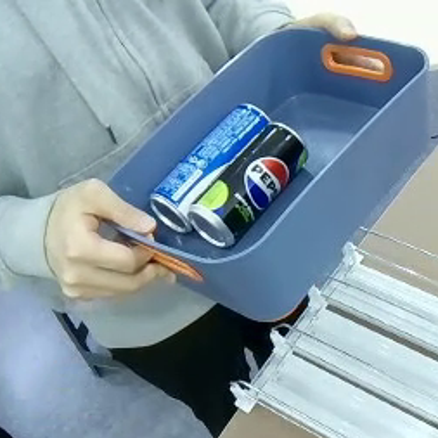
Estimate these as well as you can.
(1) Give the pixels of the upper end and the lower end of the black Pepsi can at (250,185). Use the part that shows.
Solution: (299,136) and (203,236)
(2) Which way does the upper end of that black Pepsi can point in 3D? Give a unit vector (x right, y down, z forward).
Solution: x=0.63, y=-0.69, z=0.35
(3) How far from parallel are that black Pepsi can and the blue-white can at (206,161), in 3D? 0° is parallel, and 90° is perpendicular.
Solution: 3°
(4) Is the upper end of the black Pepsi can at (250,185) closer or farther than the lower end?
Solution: farther
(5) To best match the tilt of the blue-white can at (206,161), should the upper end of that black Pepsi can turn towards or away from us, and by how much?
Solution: turn it 3° towards us
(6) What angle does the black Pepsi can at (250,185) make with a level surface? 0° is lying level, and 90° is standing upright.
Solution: 1°
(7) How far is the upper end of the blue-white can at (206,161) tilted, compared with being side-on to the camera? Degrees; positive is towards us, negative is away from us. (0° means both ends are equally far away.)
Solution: -21
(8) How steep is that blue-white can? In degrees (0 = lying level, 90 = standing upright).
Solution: 4°
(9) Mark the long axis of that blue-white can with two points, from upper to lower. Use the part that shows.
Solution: (259,108) and (156,216)
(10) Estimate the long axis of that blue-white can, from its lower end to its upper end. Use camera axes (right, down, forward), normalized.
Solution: x=0.63, y=-0.72, z=0.30
